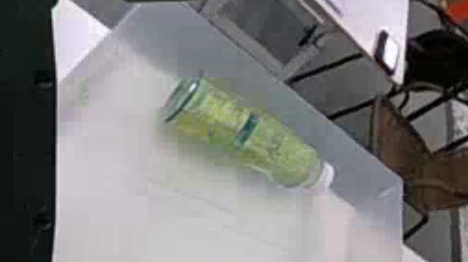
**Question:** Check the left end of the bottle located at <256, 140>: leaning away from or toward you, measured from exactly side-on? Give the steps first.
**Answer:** Ends: left <173, 92>; right <329, 182>
Axis, right to left (right, down, forward): (-0.81, -0.49, -0.33)
Result: Toward me

